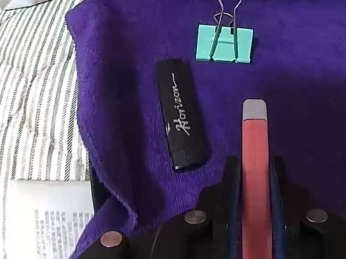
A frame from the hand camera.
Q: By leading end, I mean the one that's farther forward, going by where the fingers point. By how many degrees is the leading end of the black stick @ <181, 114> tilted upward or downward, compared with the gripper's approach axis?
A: up by 45 deg
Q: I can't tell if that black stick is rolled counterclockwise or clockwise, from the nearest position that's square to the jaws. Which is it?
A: CCW
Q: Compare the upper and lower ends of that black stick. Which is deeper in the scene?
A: upper
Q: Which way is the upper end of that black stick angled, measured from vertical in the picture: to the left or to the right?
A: left
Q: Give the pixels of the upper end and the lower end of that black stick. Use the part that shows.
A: <172, 58> and <193, 170>
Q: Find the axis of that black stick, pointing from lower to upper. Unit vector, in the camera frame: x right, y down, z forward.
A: x=-0.16, y=-0.89, z=0.42
